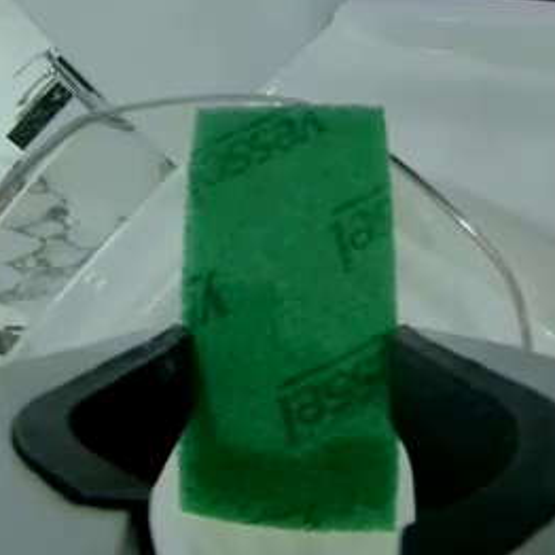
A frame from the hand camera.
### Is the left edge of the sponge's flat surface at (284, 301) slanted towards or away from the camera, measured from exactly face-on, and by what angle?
Away from the camera by 4 degrees

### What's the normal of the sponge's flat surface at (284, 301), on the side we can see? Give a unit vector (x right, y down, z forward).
[-0.09, 0.04, -1.00]

